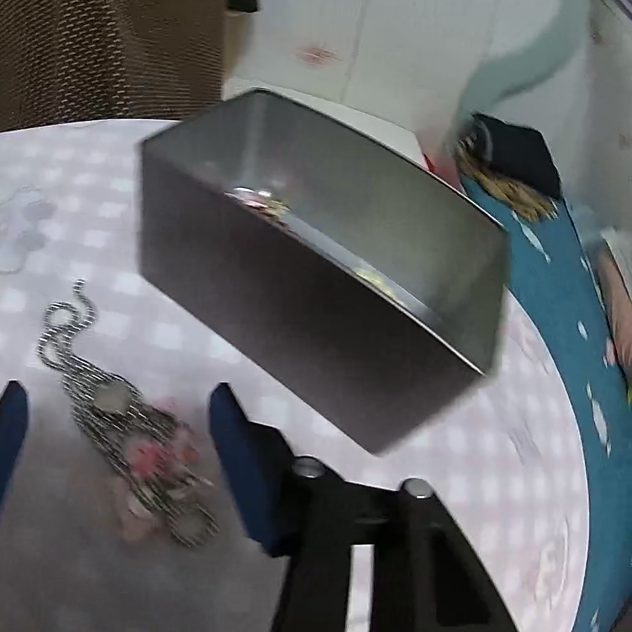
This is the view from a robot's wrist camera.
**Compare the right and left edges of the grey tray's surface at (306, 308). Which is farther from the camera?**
The left edge

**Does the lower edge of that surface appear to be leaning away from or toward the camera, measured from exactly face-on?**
Away from the camera

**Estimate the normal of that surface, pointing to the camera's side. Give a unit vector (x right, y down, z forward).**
(-0.45, 0.59, -0.67)

